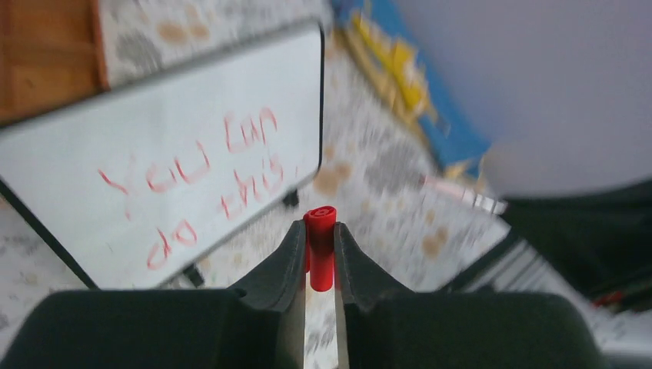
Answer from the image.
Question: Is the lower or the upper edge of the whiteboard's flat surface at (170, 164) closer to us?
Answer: Upper.

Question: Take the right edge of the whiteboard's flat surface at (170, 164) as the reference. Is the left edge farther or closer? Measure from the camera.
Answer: Closer.

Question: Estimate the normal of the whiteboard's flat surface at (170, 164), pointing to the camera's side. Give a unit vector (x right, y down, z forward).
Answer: (0.75, 0.47, -0.46)

